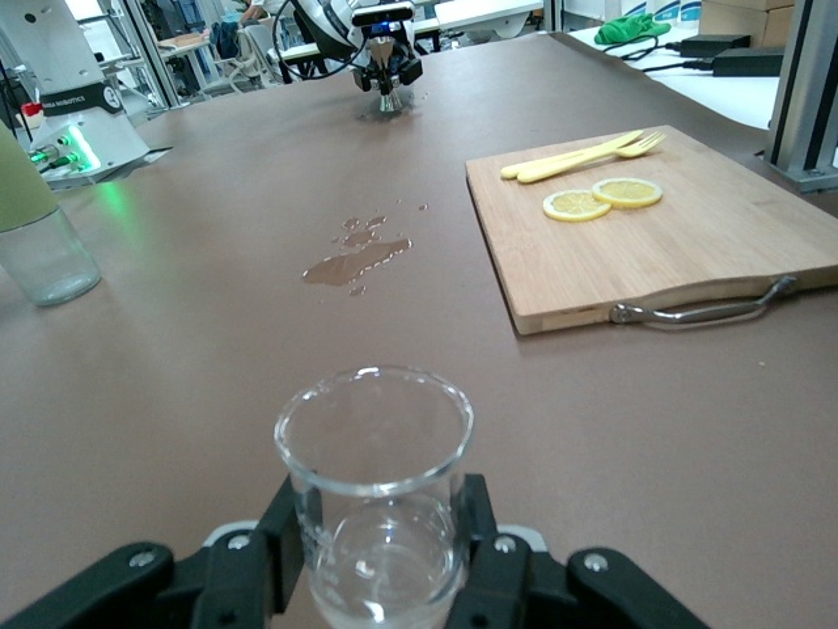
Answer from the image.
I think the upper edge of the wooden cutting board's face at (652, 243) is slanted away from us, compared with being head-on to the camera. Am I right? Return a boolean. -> True
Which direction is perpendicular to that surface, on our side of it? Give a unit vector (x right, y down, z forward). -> (-0.18, -0.81, -0.56)
